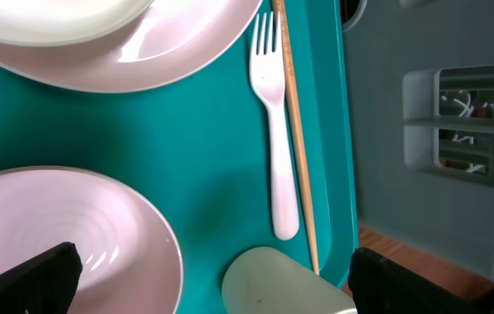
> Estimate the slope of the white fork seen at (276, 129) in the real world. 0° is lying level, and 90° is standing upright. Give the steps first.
Ends: upper (260, 13); lower (290, 239)
Axis, lower to upper (right, down, forward): x=-0.15, y=-0.95, z=-0.27
Up: x=0.44, y=0.20, z=-0.88
Result: 1 degree.
